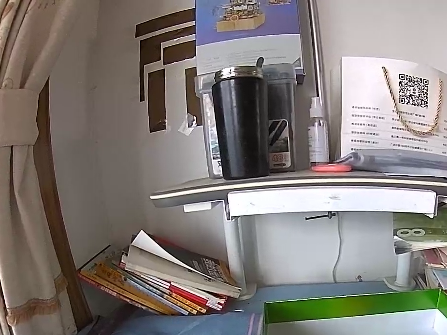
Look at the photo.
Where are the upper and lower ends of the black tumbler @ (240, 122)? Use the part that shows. (234, 66) and (248, 178)
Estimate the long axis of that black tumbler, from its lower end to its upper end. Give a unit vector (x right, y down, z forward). [-0.16, -0.99, -0.06]
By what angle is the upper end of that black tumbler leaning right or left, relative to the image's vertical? 7 degrees left
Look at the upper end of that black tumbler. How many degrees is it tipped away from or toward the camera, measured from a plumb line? 2 degrees toward
